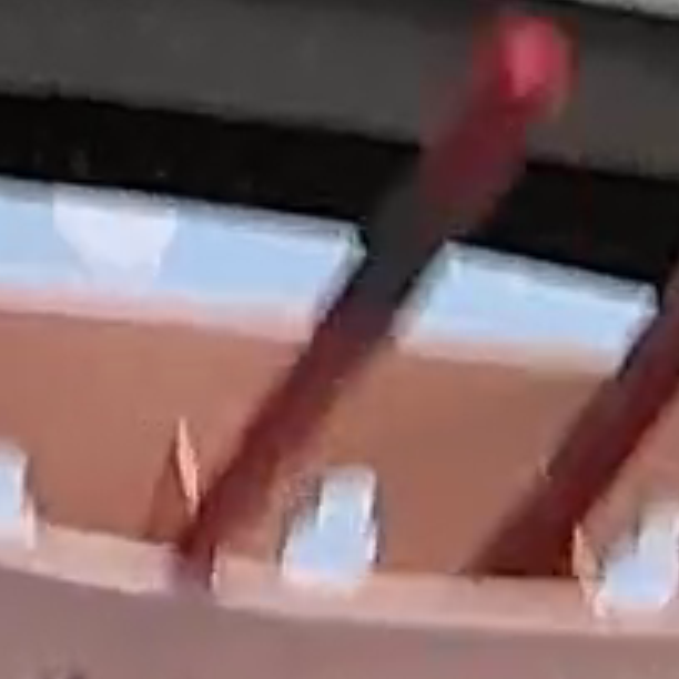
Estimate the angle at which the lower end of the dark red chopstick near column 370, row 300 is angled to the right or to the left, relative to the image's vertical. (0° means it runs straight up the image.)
35° left

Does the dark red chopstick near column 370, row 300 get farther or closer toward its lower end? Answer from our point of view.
farther

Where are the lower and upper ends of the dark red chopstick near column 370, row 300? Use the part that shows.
column 180, row 568 and column 556, row 30

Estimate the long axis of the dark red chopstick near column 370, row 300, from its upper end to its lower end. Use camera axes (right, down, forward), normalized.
(-0.40, 0.57, 0.72)

